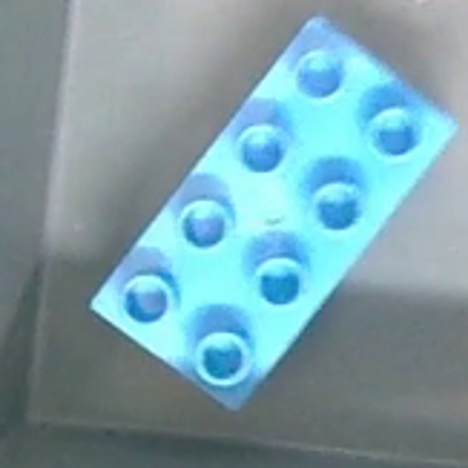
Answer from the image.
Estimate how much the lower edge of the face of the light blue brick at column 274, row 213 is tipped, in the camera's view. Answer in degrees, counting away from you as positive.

2

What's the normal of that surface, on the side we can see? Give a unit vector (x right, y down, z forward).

x=-0.10, y=0.06, z=-0.99

